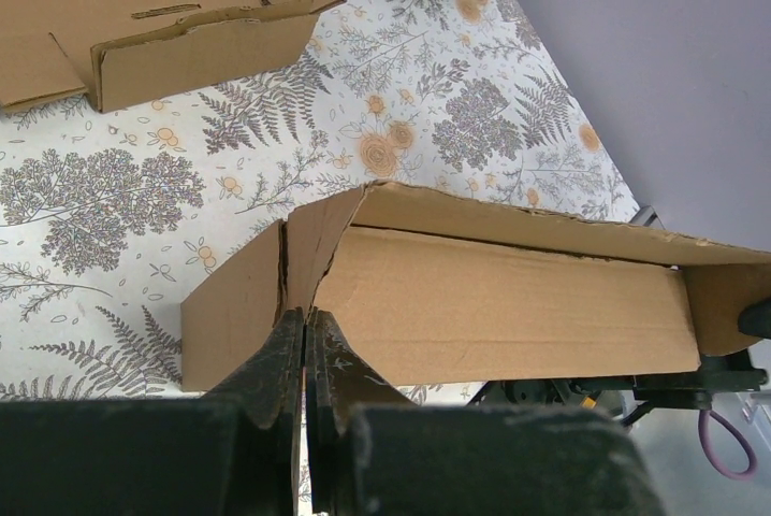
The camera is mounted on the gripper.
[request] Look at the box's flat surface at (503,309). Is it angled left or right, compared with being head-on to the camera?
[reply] Right
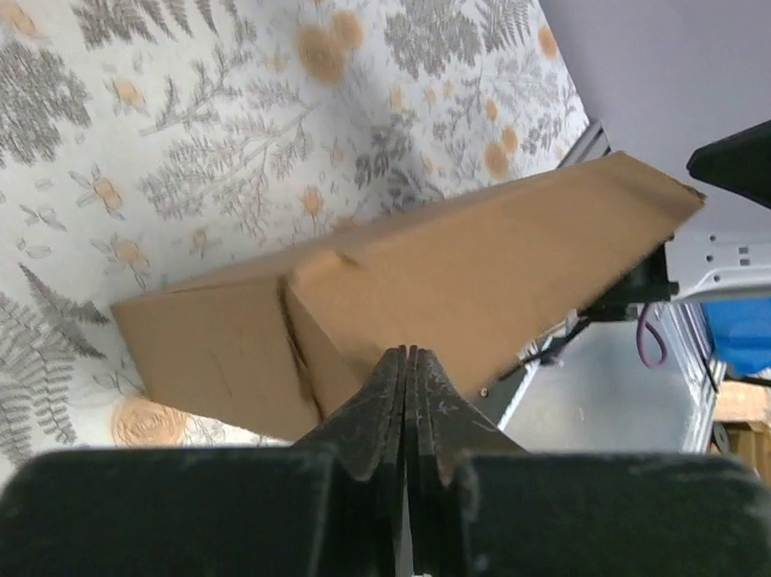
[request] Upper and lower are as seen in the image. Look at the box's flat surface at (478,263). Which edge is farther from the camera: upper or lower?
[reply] Upper
